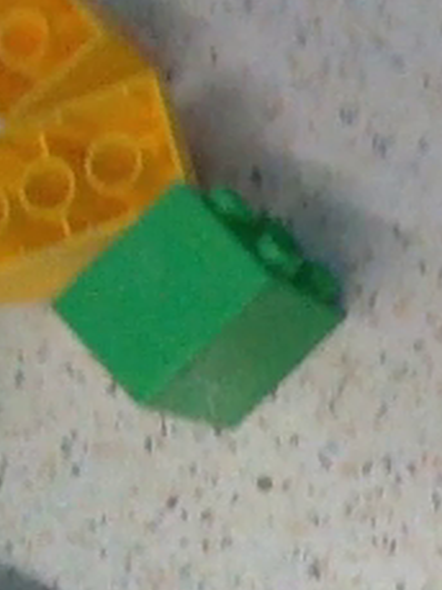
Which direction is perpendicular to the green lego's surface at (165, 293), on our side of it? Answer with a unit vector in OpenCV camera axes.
(-0.54, -0.26, -0.80)
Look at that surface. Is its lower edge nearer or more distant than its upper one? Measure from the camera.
Nearer.
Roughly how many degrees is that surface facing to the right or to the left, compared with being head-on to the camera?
36 degrees left.
